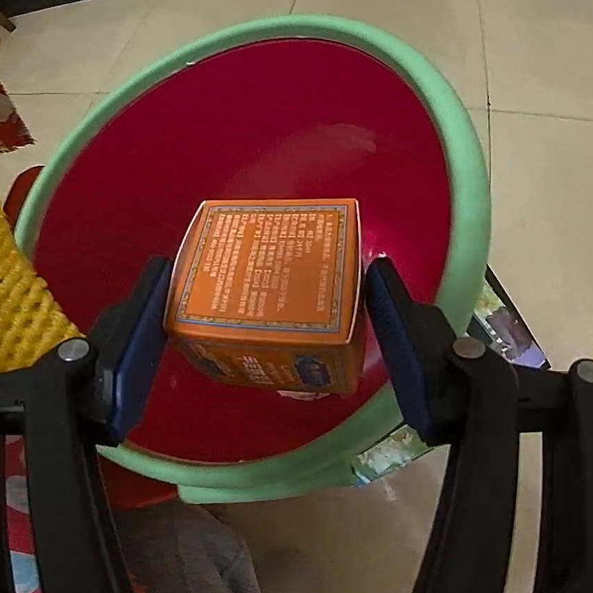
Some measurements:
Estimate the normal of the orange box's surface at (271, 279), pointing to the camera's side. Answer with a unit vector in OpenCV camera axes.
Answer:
[-0.16, -0.40, -0.90]
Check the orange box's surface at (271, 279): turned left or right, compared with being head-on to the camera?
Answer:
left
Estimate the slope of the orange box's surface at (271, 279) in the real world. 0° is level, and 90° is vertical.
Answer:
10°
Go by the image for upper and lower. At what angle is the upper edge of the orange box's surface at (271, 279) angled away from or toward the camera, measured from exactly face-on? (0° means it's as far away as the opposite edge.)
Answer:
away from the camera by 27°
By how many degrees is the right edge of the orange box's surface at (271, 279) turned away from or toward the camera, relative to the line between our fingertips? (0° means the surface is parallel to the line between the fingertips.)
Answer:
toward the camera by 12°
